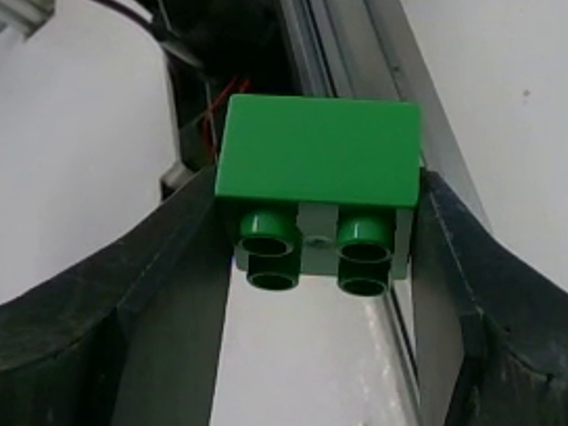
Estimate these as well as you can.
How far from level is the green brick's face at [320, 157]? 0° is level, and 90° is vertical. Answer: 38 deg
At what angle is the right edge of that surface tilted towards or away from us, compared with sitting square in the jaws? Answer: away by 2 deg
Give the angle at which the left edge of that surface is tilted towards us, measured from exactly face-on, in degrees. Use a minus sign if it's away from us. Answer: -1
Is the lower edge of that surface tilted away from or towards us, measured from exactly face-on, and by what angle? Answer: towards by 24 deg
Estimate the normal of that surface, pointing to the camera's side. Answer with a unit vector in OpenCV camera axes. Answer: [-0.05, -0.34, -0.94]
